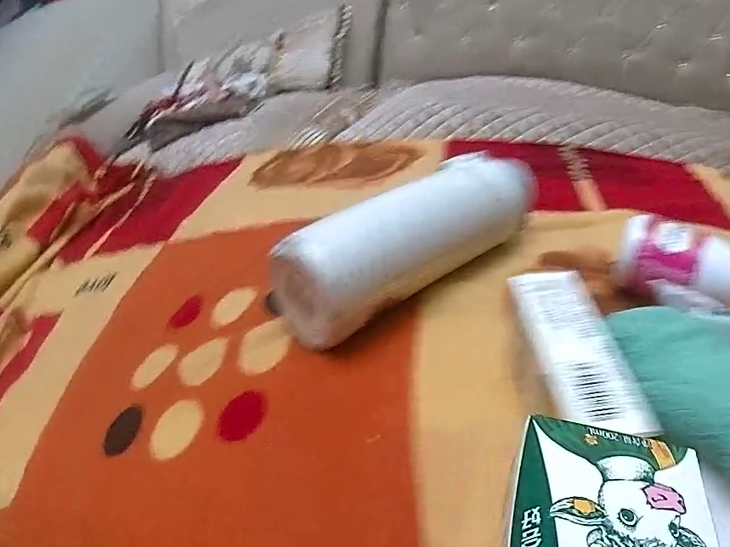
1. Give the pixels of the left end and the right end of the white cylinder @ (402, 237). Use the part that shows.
(280, 314) and (532, 175)
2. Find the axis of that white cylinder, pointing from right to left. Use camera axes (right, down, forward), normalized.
x=-0.74, y=0.44, z=-0.52
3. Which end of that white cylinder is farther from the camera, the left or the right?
The right end.
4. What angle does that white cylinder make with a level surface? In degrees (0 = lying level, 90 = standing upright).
1 deg.
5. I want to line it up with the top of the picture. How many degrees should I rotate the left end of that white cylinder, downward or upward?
Turn it upward by 29 deg.
